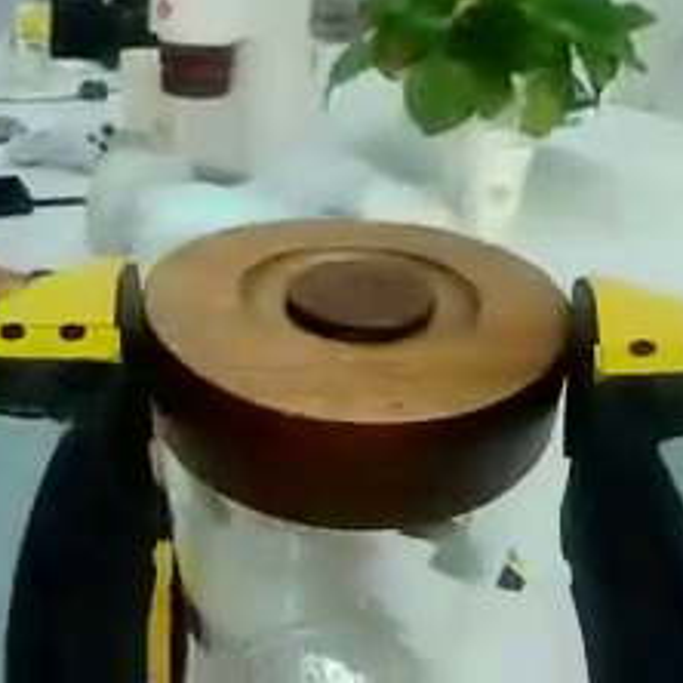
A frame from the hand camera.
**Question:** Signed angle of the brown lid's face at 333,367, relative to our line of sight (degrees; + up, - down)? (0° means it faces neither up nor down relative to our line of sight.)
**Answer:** 50

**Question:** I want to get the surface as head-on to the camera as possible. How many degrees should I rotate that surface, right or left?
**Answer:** turn it left by 5°

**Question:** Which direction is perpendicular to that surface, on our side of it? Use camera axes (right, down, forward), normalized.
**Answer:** (0.06, -0.79, -0.61)

